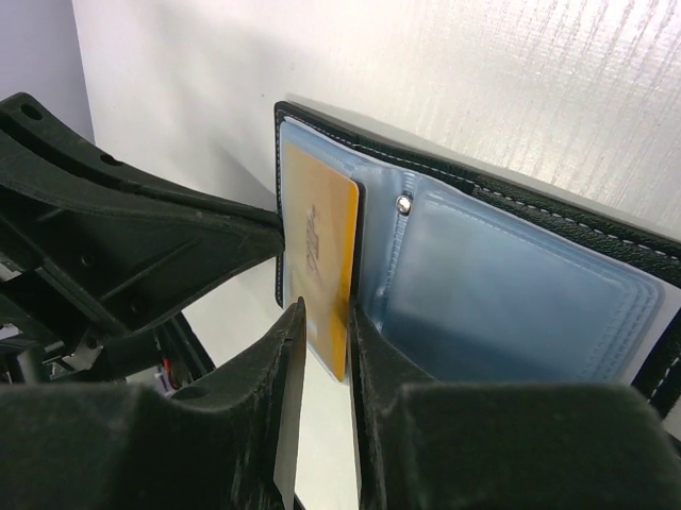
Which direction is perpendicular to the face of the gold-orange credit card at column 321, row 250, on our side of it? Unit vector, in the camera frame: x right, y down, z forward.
x=-0.84, y=0.21, z=-0.50

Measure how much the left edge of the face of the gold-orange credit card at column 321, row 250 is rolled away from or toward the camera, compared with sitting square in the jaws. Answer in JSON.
{"direction": "away", "degrees": 57}

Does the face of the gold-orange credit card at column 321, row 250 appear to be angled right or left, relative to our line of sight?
Left.

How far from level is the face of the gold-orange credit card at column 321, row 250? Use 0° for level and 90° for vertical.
6°.

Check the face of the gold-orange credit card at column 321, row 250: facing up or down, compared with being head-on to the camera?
Down.

